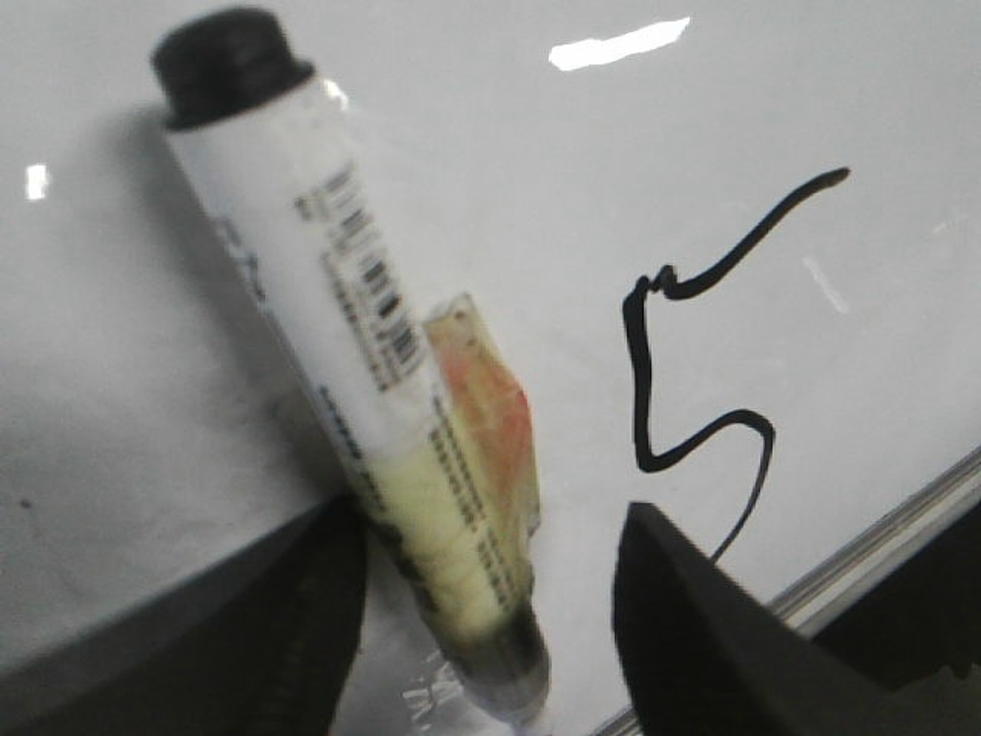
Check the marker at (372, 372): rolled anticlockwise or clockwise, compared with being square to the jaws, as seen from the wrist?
Anticlockwise
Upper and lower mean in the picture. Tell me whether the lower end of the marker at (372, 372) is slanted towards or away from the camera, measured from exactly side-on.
Away
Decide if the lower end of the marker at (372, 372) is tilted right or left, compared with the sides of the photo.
Right
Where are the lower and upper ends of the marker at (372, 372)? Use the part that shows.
(540, 714) and (196, 20)
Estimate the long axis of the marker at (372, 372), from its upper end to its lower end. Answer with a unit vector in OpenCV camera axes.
[0.31, 0.79, 0.53]
